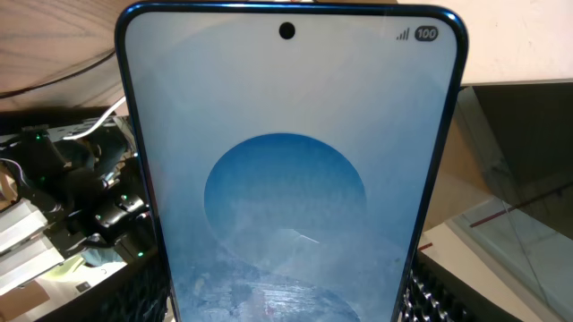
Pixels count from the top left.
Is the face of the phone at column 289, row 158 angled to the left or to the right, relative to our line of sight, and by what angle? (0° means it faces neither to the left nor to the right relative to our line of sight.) To the left by 3°.
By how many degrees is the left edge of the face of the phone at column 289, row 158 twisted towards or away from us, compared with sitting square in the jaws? Away from us by 2°.
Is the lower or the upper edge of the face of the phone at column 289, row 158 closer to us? The upper edge.
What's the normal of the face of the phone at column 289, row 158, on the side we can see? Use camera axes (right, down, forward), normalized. [-0.05, 0.39, -0.92]
